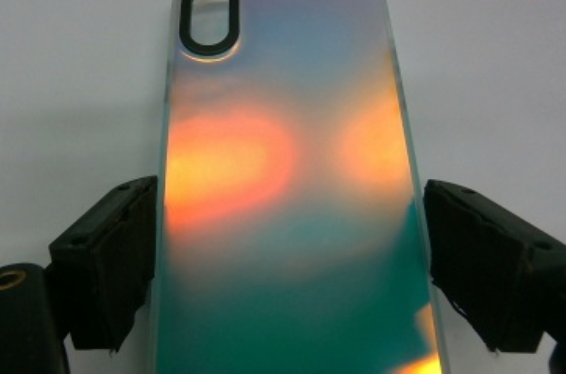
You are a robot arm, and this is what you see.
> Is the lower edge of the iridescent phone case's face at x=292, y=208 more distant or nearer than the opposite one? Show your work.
Normal (right, down, forward): x=0.09, y=-0.24, z=-0.97
Result: Nearer
